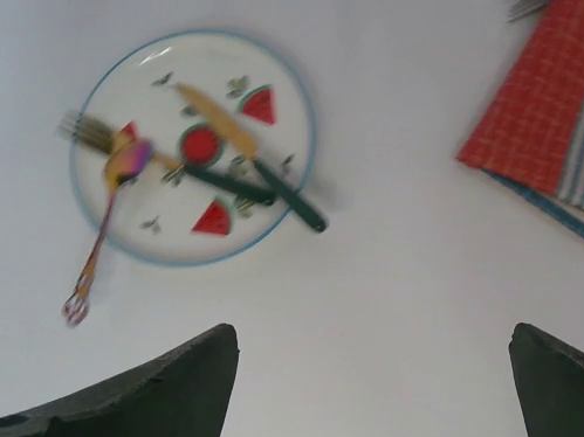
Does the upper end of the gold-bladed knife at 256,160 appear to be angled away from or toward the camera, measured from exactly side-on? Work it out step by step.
Ends: upper 182,78; lower 321,231
Axis, lower to upper (right, down, forward): [-0.56, -0.63, 0.54]
Result: Away
